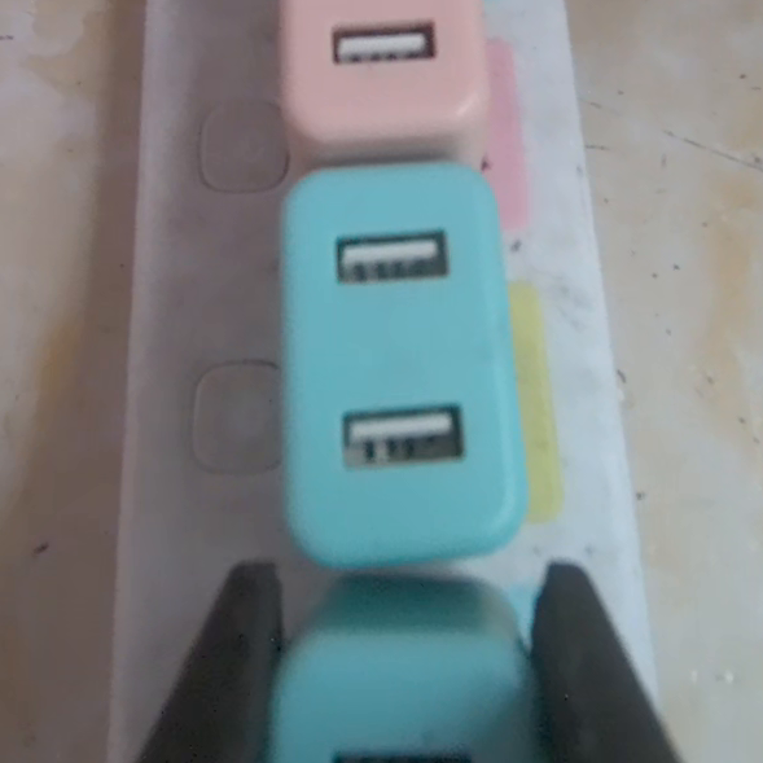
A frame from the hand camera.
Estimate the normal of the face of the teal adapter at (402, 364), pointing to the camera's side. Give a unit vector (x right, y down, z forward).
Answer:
x=-0.02, y=-0.14, z=-0.99
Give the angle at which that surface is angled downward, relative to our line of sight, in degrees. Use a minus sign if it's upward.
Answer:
-9
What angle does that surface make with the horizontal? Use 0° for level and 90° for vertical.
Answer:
2 deg
